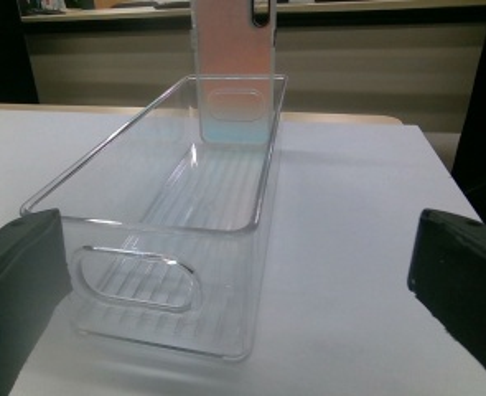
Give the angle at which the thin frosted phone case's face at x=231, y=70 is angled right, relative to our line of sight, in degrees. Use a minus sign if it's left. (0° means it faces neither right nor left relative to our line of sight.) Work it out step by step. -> Normal (right, down, forward): [-0.11, 0.54, -0.84]
Result: -8
